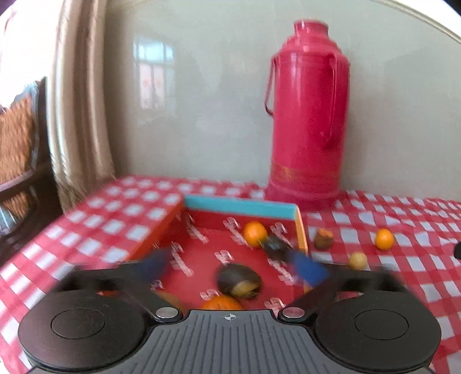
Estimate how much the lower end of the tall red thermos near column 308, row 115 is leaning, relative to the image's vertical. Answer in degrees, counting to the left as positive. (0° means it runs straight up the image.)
2
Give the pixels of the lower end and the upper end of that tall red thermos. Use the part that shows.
column 299, row 212 and column 307, row 19
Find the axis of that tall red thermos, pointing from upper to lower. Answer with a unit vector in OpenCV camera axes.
[0.02, 0.92, 0.38]
